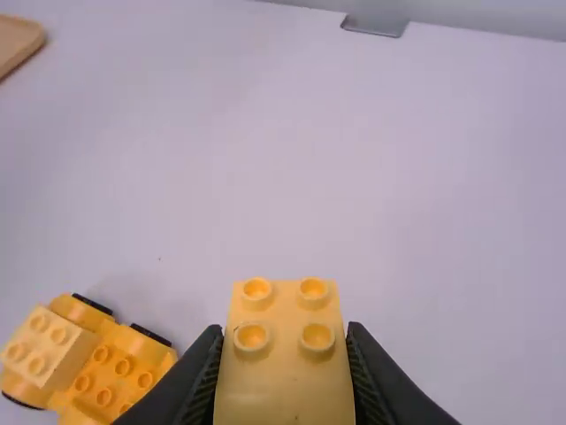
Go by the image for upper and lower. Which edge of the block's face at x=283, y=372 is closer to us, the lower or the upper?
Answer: The lower edge
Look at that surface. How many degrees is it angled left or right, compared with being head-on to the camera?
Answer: Right by 2°
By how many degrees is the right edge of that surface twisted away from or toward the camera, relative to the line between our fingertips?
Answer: Away from the camera by 3°
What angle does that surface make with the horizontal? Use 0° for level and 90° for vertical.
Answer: 18°
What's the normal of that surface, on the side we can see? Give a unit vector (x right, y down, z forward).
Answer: x=0.03, y=-0.74, z=-0.67
